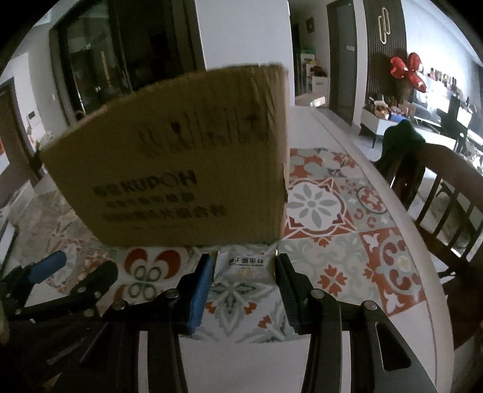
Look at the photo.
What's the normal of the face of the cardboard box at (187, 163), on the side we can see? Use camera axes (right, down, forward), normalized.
[0.00, 0.68, -0.73]

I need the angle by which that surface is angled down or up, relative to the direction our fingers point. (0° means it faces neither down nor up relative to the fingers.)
31 degrees down

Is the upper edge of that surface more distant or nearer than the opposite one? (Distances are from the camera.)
nearer

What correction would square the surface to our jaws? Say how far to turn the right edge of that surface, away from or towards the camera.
turn it 1 degree towards the camera

